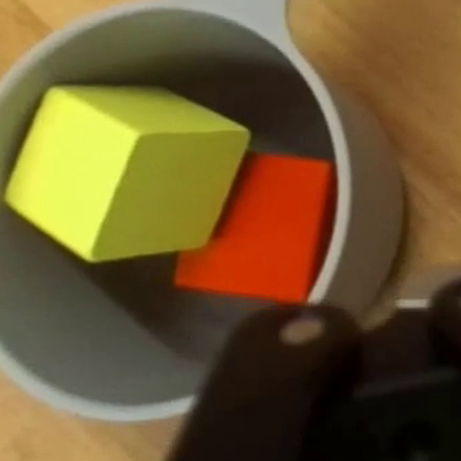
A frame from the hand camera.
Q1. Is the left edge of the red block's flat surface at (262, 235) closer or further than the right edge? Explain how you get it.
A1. Normal (right, down, forward): x=-0.41, y=-0.06, z=-0.91
Result: Further.

